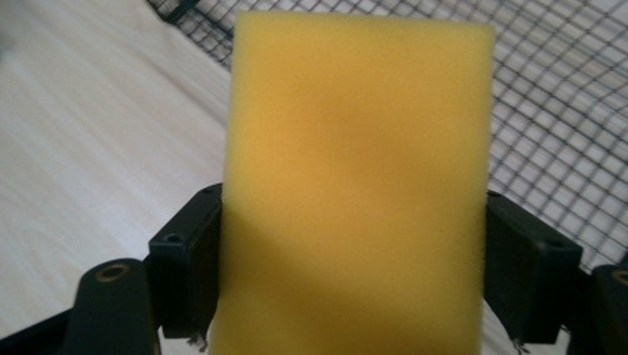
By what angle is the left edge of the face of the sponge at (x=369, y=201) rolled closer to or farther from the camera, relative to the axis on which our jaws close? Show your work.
Normal (right, down, forward): (-0.01, -0.02, -1.00)
Line between the fingertips: (1.00, 0.01, 0.01)
Result: farther by 1°

